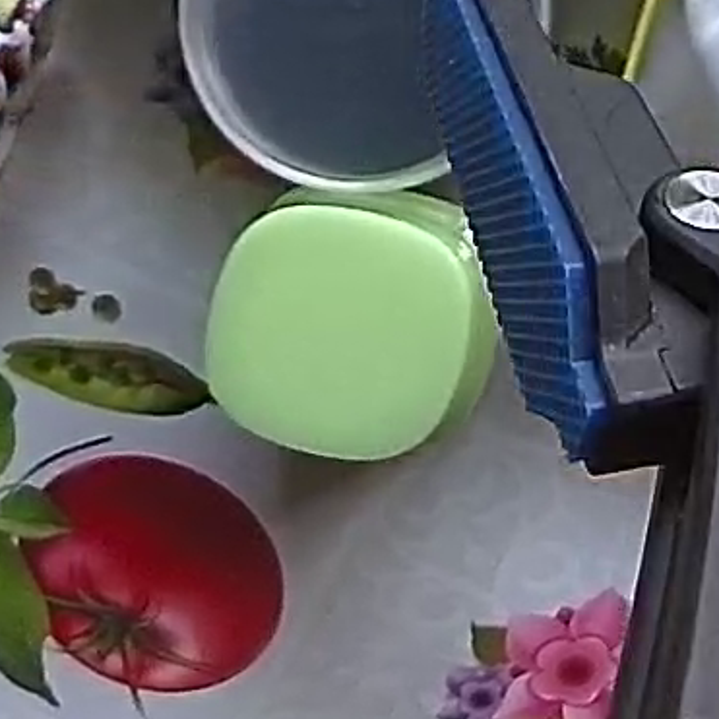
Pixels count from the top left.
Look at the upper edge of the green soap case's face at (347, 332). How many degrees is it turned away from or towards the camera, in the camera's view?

8° towards.

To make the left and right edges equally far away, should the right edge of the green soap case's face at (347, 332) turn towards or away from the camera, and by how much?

Turn it 12° away from the camera.

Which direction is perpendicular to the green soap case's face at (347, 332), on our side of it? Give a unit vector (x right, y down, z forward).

x=-0.20, y=0.16, z=-0.97

